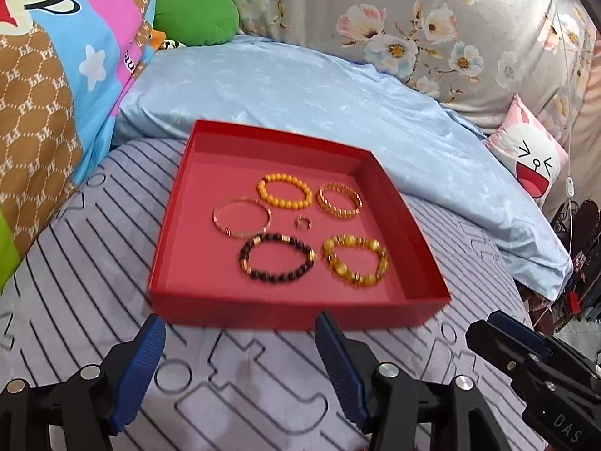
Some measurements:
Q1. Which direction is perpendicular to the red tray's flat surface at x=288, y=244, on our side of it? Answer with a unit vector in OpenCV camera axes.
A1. x=0.29, y=-0.69, z=-0.66

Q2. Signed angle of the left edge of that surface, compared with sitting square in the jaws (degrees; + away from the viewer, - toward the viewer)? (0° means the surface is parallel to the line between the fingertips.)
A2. -7

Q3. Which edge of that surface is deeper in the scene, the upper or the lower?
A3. Upper

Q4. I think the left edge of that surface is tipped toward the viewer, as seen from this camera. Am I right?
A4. Yes

